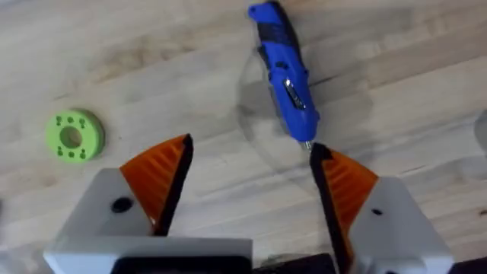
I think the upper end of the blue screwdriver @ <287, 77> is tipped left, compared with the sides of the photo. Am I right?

Yes

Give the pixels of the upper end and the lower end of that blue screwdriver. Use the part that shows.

<265, 0> and <307, 149>

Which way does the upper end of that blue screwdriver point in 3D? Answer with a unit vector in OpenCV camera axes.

(-0.29, -0.95, -0.12)

